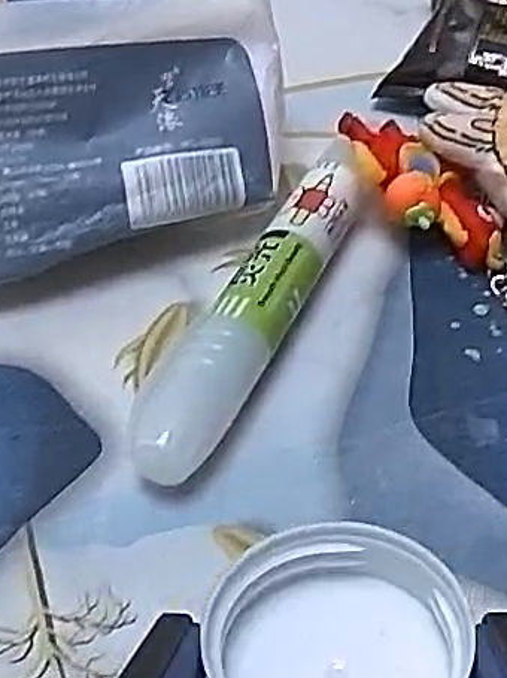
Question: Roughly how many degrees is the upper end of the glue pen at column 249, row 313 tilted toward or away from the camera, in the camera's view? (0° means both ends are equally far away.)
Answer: 41° away

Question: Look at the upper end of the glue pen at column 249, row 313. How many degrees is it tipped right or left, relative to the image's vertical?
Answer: 34° right

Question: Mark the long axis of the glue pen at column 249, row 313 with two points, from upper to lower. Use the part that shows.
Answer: column 360, row 152 and column 140, row 476

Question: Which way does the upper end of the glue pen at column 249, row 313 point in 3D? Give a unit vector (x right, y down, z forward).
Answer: [0.43, -0.66, 0.62]

